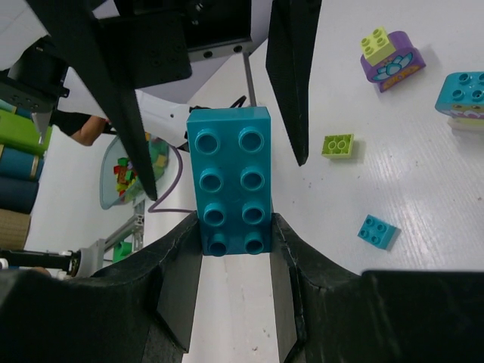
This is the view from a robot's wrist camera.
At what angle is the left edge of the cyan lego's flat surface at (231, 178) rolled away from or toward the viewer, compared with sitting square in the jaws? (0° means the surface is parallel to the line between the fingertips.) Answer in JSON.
{"direction": "toward", "degrees": 1}
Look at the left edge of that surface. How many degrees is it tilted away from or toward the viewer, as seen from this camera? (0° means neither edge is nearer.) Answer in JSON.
{"direction": "away", "degrees": 2}
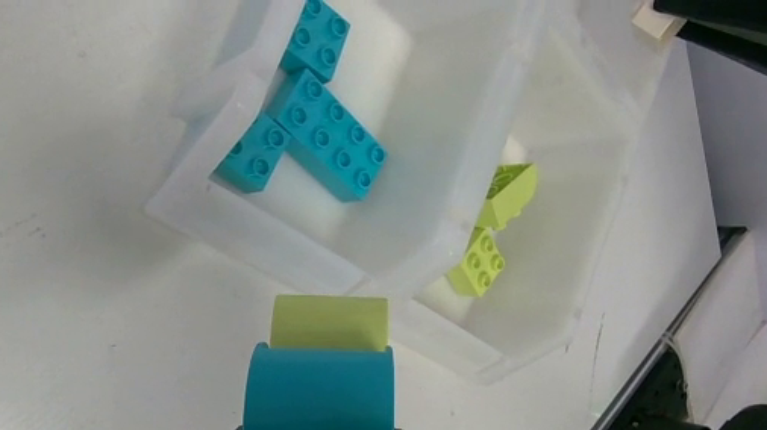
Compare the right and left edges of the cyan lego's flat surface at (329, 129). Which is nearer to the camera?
left
